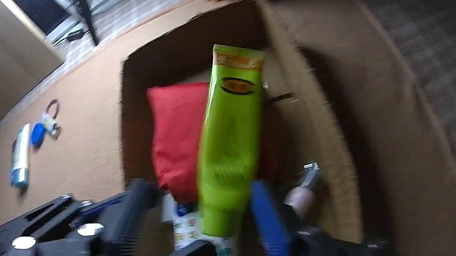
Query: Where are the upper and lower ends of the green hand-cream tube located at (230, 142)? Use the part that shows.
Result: (238, 46) and (219, 236)
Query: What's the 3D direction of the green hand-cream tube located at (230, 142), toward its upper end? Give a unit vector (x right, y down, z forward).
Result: [0.09, -0.98, 0.19]
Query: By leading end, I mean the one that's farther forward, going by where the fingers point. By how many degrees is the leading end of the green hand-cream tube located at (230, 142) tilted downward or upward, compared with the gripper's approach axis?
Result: upward by 64 degrees
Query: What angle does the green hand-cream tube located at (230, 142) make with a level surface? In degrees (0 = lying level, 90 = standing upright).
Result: 8 degrees
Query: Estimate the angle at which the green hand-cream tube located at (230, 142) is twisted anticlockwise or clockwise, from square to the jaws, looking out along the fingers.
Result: clockwise by 7 degrees
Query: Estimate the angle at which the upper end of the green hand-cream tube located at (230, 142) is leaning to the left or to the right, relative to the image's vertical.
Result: to the right by 6 degrees
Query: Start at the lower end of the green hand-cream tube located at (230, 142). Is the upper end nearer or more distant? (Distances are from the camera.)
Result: more distant
